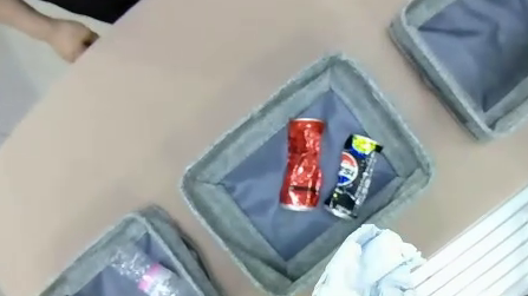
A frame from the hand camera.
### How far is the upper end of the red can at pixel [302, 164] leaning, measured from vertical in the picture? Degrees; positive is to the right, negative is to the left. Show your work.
Ends: upper [305, 117]; lower [299, 210]
Result: 4

